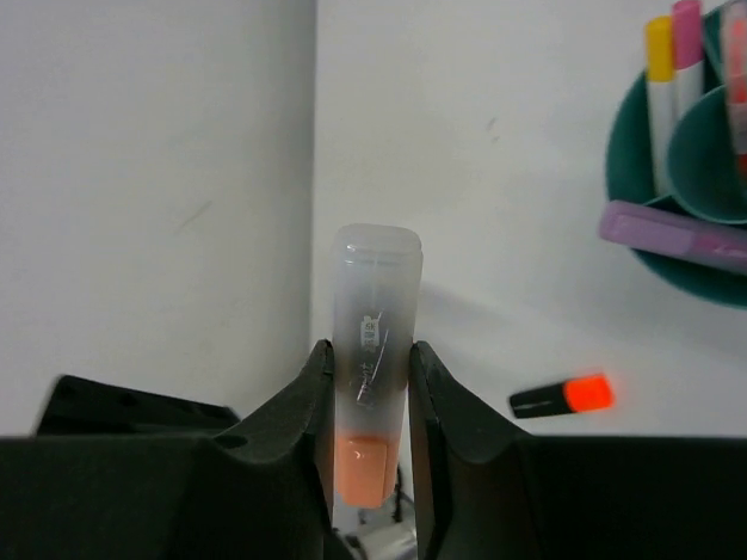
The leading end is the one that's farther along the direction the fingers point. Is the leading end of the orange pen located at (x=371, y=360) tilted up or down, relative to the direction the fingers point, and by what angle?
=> up by 72 degrees
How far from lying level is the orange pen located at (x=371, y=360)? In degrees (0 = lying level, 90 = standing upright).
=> 10 degrees
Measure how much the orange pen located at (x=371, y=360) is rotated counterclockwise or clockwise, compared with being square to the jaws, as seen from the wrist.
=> clockwise by 3 degrees
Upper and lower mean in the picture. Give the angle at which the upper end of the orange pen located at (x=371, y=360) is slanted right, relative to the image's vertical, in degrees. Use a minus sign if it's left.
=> 2
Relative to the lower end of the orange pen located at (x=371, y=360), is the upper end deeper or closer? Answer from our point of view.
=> closer
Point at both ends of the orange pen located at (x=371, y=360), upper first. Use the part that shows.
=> (x=377, y=224) and (x=365, y=509)
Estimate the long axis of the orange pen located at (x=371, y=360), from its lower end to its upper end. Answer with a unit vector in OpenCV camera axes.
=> x=0.04, y=-0.85, z=-0.52
